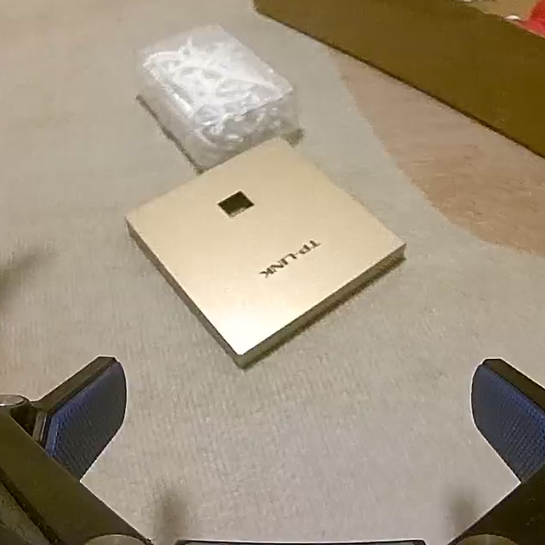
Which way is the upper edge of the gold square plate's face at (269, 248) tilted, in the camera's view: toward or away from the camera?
Away
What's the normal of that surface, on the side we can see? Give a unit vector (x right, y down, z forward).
x=-0.04, y=-0.59, z=-0.80
